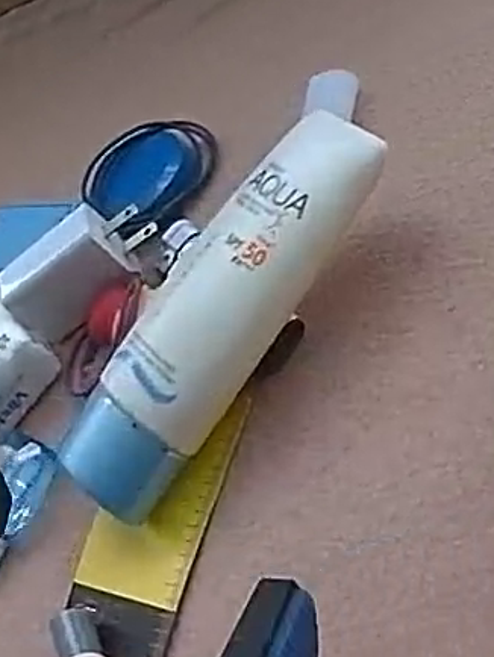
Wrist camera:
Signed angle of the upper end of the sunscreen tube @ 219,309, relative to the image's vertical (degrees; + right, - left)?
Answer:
34
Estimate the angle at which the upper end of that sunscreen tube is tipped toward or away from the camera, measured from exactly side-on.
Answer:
0°
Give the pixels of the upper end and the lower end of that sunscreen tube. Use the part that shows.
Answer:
354,121 and 93,502
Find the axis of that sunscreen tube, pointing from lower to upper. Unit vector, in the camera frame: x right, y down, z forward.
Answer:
x=0.57, y=-0.82, z=-0.01
